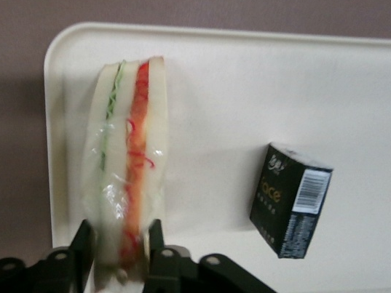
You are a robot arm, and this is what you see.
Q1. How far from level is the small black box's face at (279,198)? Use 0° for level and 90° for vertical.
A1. 90°

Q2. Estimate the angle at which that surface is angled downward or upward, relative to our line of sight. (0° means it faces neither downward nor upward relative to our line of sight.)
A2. 8° upward

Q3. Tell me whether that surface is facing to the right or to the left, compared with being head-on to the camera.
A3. to the left

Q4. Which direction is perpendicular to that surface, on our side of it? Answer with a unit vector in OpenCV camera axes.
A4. (-0.95, -0.14, -0.27)

